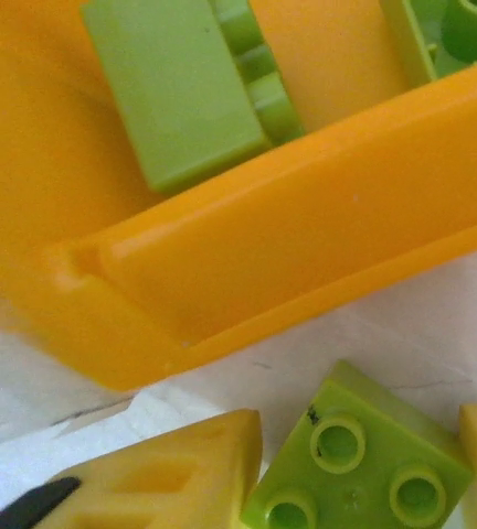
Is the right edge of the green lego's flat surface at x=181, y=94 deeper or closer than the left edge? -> closer
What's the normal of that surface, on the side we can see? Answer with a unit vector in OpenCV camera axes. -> [-0.32, -0.03, -0.95]
